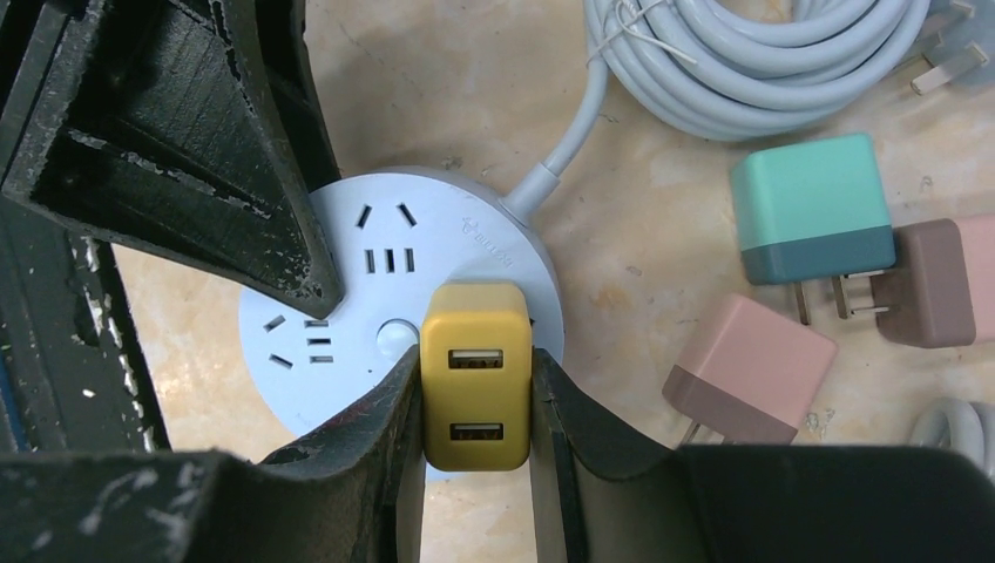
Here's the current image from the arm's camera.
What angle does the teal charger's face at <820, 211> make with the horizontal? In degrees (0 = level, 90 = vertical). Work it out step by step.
Normal (right, down, forward): x=-0.17, y=-0.02, z=-0.99
Up: x=-0.15, y=0.00, z=-0.99
Result: 2 degrees
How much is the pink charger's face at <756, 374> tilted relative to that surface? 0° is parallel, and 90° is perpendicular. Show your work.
Normal (right, down, forward): x=-0.12, y=-0.10, z=-0.99
Other normal: x=-0.17, y=-0.02, z=-0.99
Result: 5 degrees
